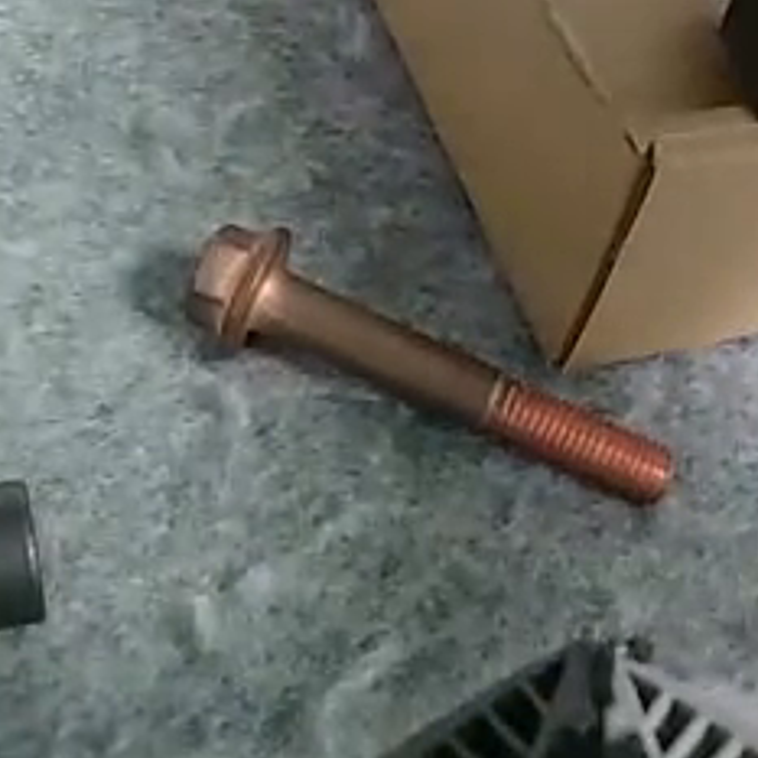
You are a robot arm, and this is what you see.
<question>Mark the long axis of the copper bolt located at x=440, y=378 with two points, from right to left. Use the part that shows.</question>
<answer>x=670, y=481 and x=194, y=267</answer>
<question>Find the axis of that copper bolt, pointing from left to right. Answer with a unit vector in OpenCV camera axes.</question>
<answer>x=0.91, y=0.41, z=0.00</answer>
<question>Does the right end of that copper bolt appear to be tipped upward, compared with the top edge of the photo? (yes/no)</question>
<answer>No.</answer>
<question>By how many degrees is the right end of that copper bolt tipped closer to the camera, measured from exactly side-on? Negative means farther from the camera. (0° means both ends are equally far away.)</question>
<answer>-2</answer>
